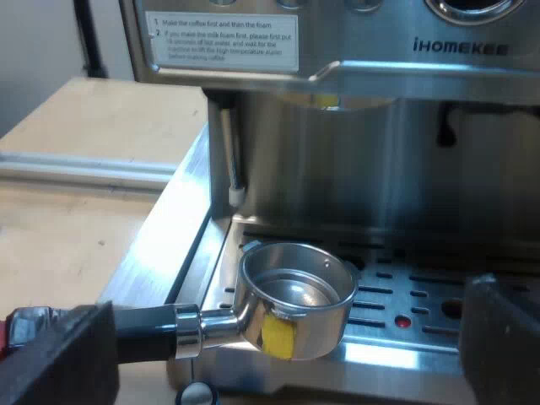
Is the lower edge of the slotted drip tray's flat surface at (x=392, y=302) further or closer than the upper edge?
Closer.
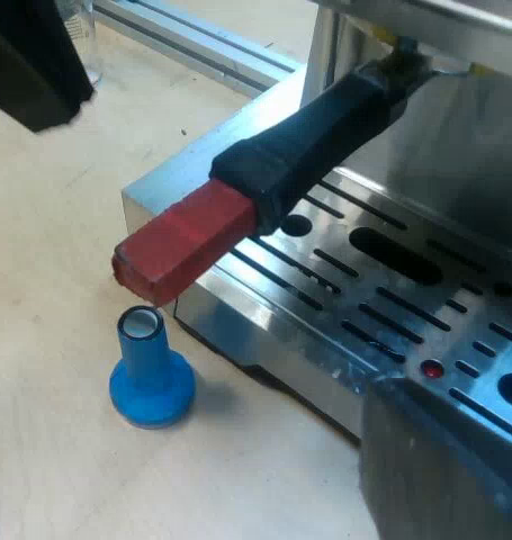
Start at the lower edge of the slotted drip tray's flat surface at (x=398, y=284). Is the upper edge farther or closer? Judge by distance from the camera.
Farther.
